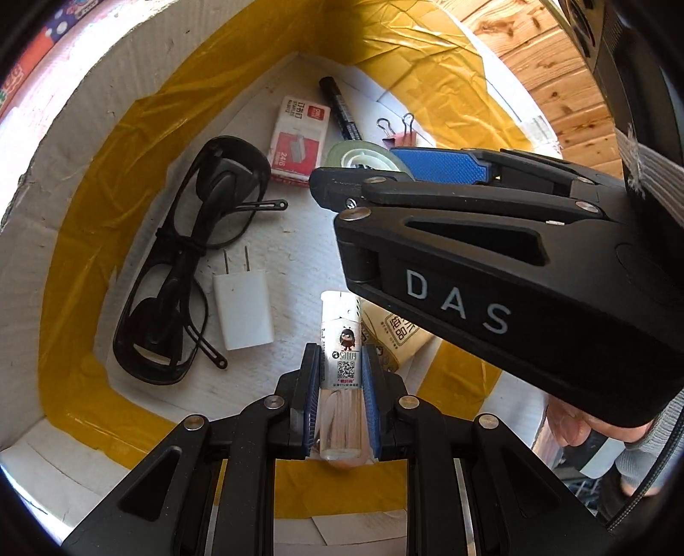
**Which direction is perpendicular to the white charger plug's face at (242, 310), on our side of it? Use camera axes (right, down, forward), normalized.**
x=0.38, y=-0.04, z=-0.92

